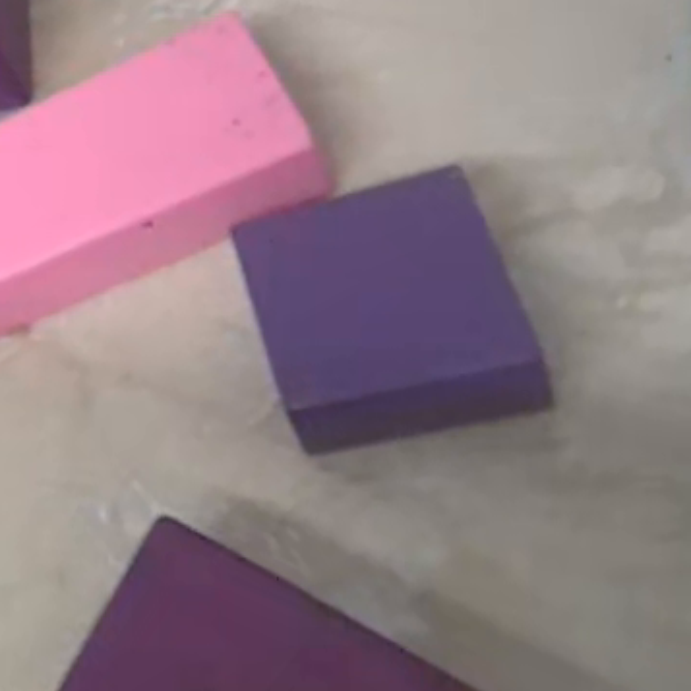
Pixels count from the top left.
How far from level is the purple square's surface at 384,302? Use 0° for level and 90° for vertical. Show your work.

Normal (right, down, forward): x=-0.15, y=-0.43, z=-0.89
Up: x=-0.15, y=-0.44, z=-0.88
Result: 1 deg.

